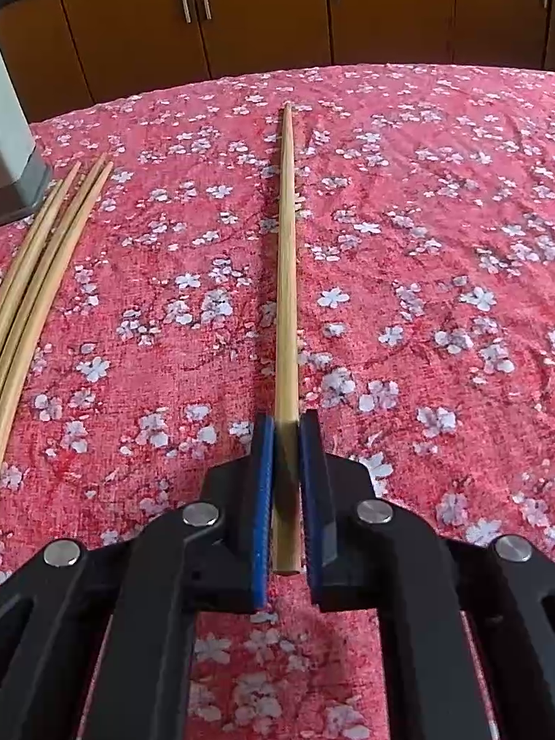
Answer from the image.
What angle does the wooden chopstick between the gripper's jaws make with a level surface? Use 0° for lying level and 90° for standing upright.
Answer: 2 degrees
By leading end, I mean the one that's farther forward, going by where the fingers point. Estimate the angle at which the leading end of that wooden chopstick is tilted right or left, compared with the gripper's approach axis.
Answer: 0 degrees
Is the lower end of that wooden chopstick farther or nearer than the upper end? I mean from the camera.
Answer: Nearer
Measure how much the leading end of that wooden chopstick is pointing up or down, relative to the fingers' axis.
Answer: Up by 33 degrees
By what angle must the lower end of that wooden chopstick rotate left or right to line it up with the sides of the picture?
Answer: 0 degrees
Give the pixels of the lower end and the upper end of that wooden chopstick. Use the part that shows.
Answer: (287,573) and (287,103)
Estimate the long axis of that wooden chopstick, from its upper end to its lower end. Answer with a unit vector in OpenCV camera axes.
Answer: [-0.02, 0.82, -0.58]
